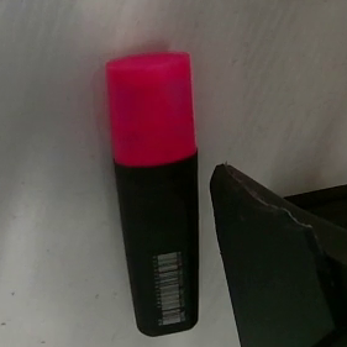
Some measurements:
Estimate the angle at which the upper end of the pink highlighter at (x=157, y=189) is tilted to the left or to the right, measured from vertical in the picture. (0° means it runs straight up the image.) Left by 5°
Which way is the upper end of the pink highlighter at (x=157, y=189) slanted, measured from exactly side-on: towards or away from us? Towards
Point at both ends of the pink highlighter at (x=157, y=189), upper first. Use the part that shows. (x=145, y=54) and (x=170, y=334)
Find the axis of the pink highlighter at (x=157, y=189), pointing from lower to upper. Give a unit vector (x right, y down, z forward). [-0.06, -0.88, -0.48]
